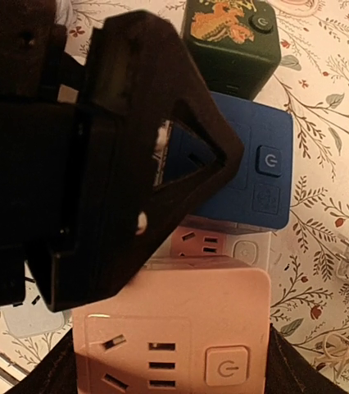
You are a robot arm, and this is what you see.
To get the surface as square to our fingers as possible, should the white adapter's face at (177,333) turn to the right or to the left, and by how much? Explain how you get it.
Normal (right, down, forward): x=0.04, y=-0.16, z=-0.99
Fingers: x=-0.03, y=-0.43, z=0.90
Result: Turn it 2 degrees to the left.
